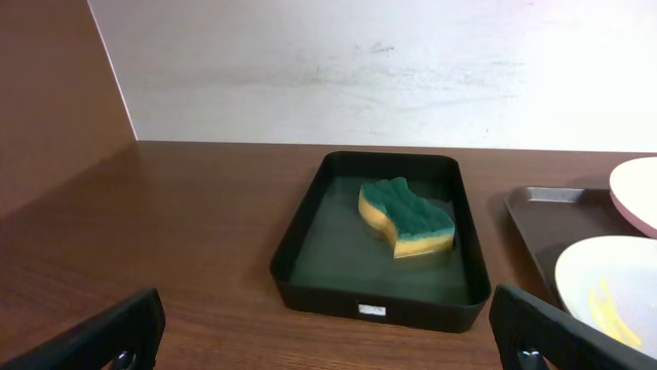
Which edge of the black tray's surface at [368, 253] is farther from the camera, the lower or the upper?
upper

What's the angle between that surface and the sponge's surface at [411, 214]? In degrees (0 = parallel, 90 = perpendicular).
1°

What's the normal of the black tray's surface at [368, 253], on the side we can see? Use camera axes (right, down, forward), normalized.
[-0.04, -0.86, -0.50]

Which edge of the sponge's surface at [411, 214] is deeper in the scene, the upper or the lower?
upper

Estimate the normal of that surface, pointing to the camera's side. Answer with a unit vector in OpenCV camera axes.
[-0.05, -0.85, -0.52]

